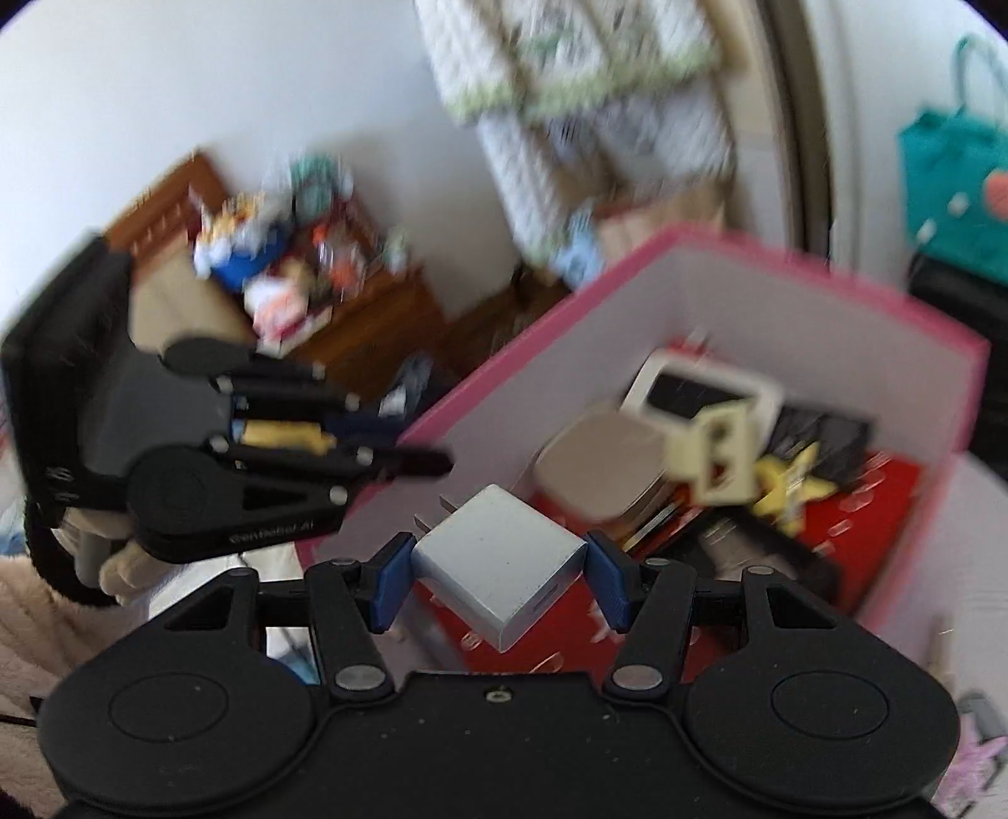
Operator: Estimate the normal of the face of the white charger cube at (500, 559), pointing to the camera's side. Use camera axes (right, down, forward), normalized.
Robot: [-0.04, -0.74, -0.67]
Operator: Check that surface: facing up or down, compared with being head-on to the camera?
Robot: Up
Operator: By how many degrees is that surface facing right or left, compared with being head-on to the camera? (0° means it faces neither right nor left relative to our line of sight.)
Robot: 3 degrees left
